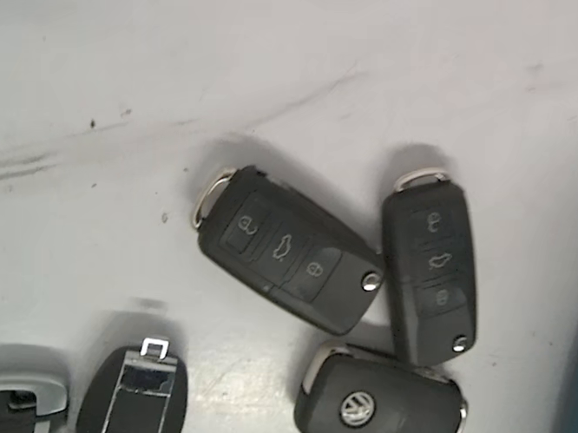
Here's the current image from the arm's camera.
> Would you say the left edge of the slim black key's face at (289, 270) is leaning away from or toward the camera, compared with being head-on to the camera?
Toward.
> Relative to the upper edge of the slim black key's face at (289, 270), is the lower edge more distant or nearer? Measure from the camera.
More distant.
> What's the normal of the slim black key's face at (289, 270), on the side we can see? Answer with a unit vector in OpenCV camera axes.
[0.23, 0.28, -0.93]
